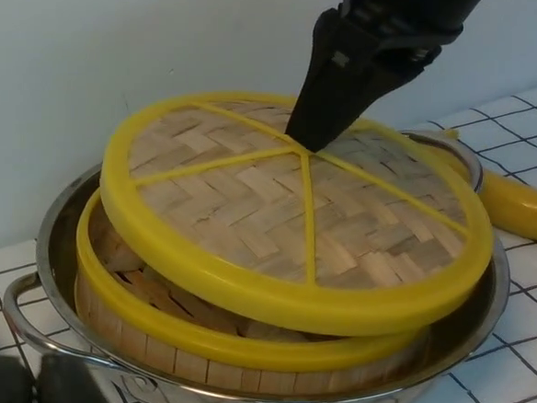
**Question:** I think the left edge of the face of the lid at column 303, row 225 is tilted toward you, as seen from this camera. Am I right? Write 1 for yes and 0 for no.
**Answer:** 1

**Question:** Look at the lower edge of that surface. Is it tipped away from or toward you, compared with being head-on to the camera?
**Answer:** Toward me

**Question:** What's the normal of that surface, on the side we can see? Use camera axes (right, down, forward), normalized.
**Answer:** (0.22, -0.77, -0.60)

